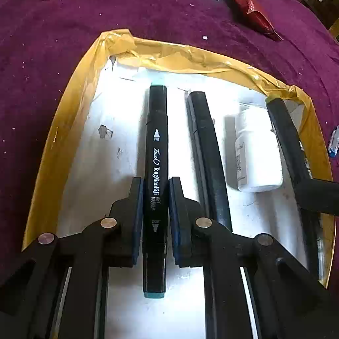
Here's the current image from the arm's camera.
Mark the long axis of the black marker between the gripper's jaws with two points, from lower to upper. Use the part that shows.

(154, 298) and (156, 85)

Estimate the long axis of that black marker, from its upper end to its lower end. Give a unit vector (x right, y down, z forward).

(0.01, 0.97, -0.25)

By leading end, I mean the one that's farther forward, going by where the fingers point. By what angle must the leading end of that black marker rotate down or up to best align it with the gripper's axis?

turn it down by 50°

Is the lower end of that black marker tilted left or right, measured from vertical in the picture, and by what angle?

left by 1°

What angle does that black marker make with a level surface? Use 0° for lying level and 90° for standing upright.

0°

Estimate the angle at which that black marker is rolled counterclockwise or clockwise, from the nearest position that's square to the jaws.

clockwise by 1°

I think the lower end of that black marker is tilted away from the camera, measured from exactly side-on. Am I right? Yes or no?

no

